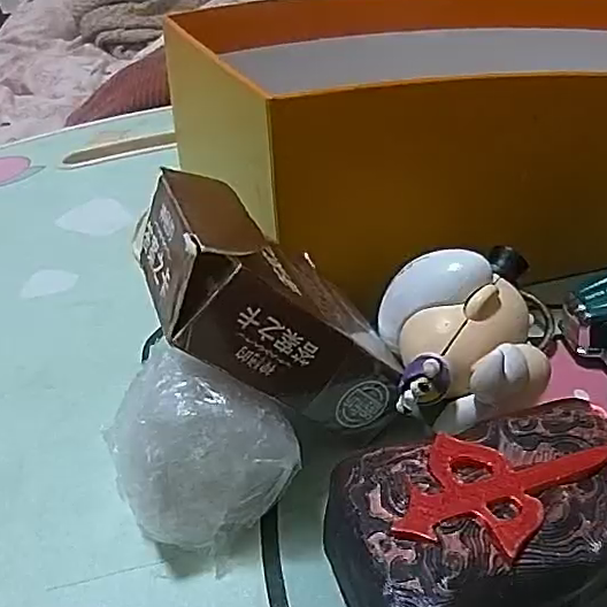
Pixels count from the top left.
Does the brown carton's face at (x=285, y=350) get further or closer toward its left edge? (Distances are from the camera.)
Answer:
Closer
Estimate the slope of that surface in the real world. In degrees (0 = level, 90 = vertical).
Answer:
83°
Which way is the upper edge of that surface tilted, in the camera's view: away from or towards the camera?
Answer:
Towards the camera
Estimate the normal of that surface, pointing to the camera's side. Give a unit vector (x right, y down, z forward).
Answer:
[0.37, 0.39, -0.84]
